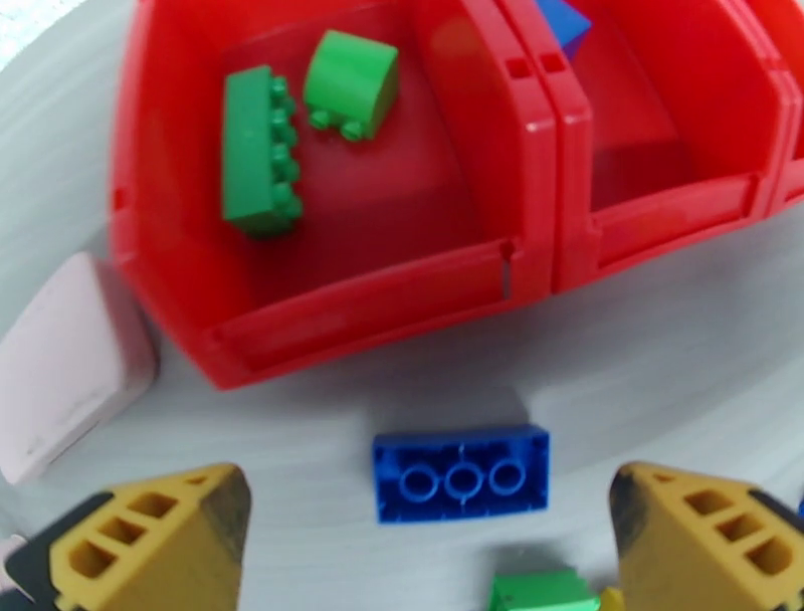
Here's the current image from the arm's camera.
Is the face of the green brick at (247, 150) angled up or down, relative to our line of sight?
up
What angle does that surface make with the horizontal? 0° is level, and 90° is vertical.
3 degrees
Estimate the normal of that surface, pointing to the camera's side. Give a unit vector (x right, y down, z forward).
[0.03, -0.08, -1.00]
